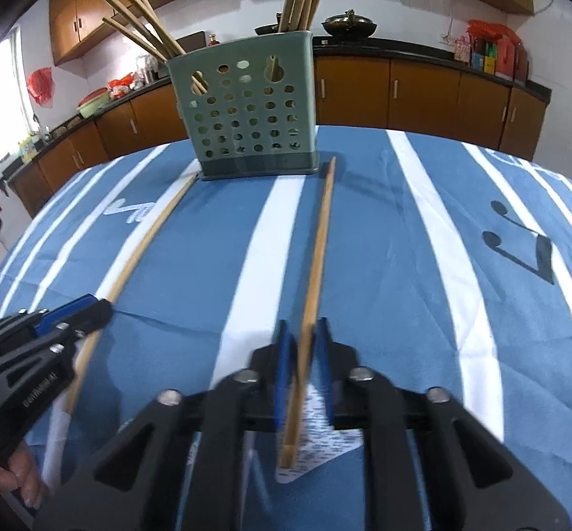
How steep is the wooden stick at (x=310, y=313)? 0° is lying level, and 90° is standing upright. 0 degrees
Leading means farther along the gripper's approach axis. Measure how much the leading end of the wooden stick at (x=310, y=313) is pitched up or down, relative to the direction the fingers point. up by 36 degrees
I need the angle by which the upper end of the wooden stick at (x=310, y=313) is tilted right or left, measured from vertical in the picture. right by 9 degrees
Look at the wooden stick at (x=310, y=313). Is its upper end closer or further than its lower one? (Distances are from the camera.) further
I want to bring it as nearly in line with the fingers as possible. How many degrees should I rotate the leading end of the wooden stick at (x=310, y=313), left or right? turn it left by 10 degrees
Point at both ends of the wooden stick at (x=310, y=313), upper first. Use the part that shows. (x=331, y=156) and (x=284, y=467)
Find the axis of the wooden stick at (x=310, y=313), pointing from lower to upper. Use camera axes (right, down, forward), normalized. (0.19, -0.76, 0.62)
